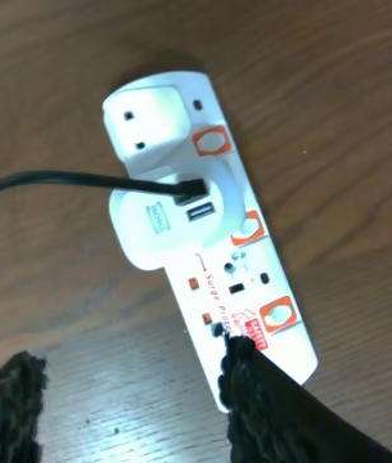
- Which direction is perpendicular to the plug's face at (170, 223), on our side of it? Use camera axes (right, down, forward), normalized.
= (0.03, 0.01, -1.00)
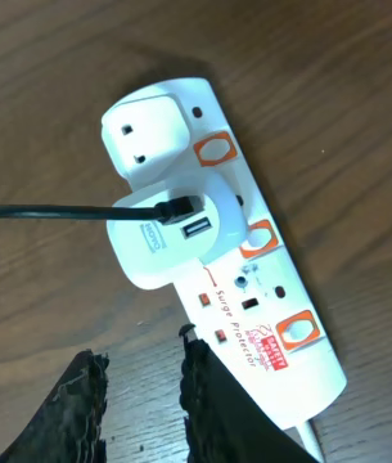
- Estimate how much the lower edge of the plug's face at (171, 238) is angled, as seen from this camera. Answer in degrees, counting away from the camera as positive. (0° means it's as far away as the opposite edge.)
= 3
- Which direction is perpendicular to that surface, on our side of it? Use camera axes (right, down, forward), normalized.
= (-0.13, 0.03, -0.99)
